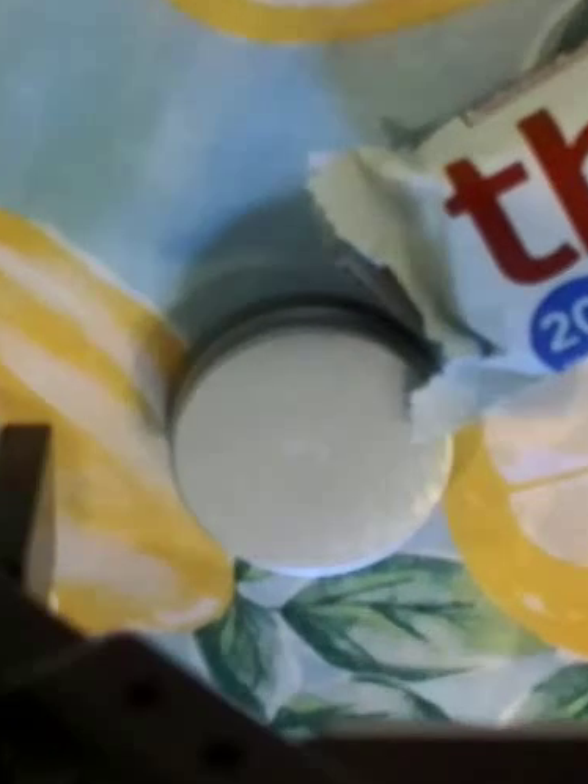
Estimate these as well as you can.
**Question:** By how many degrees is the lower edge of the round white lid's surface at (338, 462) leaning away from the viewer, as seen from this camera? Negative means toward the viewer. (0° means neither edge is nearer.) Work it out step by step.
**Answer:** Normal (right, down, forward): x=0.01, y=0.37, z=-0.93
Result: 25

